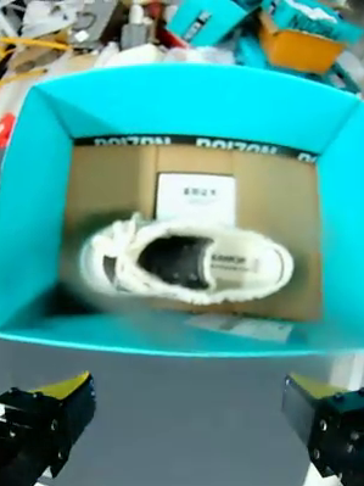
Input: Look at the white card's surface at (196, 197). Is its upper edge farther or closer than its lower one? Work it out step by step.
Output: Normal (right, down, forward): x=-0.04, y=-0.14, z=-0.99
Result: Farther.
